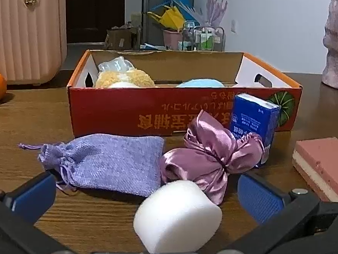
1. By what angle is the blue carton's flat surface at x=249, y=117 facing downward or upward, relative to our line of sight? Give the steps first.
Normal (right, down, forward): [-0.78, 0.20, -0.59]
Result: 13 degrees downward
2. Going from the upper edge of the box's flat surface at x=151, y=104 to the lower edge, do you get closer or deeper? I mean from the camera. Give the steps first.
Normal (right, down, forward): [0.15, 0.49, -0.86]
Result: deeper
